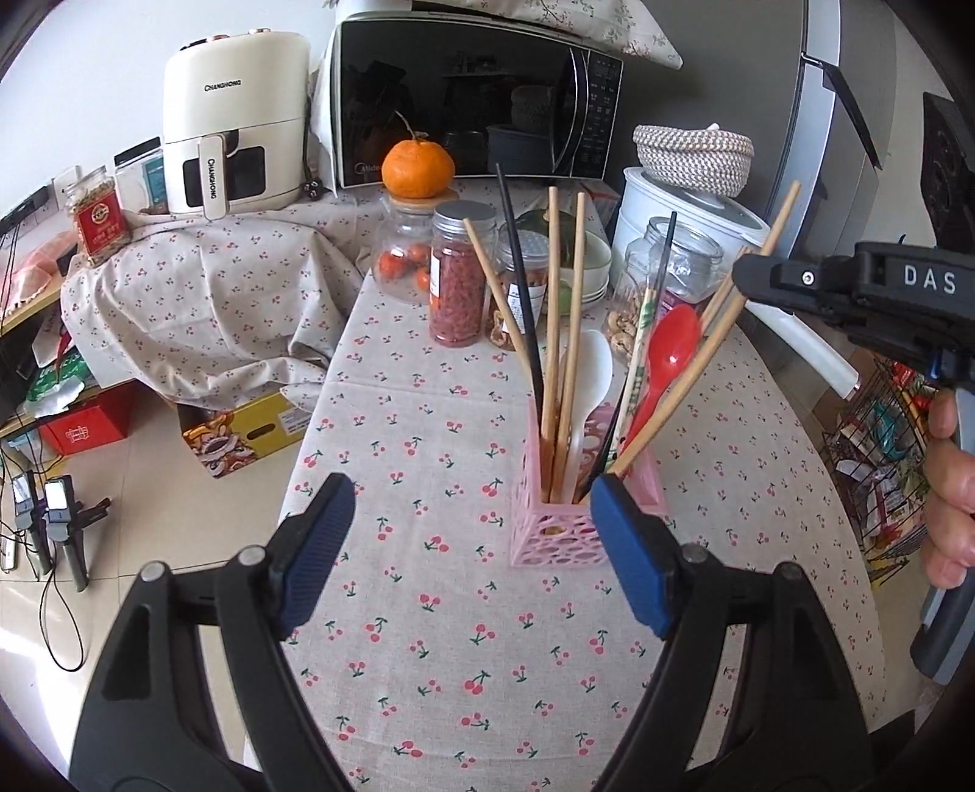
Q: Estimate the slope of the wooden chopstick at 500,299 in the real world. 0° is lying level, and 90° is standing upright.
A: 52 degrees
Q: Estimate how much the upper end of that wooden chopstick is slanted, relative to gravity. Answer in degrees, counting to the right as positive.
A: -33
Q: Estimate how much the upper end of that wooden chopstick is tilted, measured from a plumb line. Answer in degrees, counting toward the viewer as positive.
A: -24
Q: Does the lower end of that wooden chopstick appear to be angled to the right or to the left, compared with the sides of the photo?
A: right
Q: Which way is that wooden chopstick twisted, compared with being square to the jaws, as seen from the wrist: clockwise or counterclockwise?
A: CCW
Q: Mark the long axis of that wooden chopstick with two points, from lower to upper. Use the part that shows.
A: 533,381 and 465,218
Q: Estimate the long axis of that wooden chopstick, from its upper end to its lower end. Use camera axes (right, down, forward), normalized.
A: [0.38, 0.86, 0.33]
